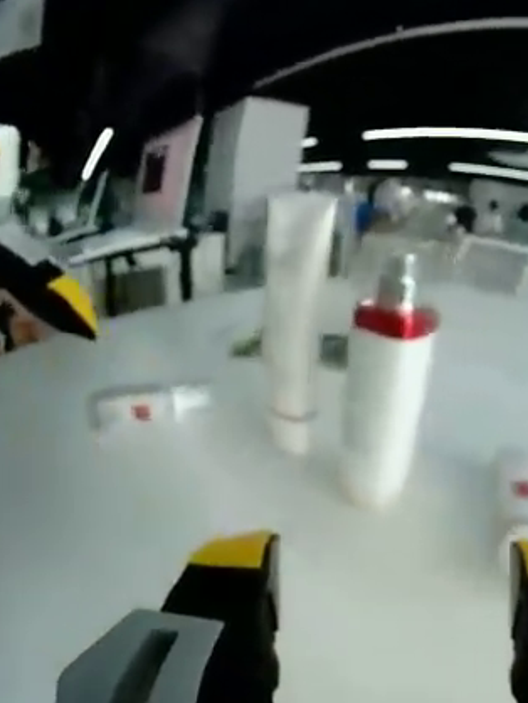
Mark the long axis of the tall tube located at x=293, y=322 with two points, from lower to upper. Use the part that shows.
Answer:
x=291, y=453 and x=304, y=192
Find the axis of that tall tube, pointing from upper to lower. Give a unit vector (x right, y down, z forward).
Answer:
x=0.00, y=0.94, z=0.34
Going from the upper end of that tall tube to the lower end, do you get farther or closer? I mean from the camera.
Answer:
Farther
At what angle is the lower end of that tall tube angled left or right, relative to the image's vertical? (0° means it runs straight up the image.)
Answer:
Left by 3°
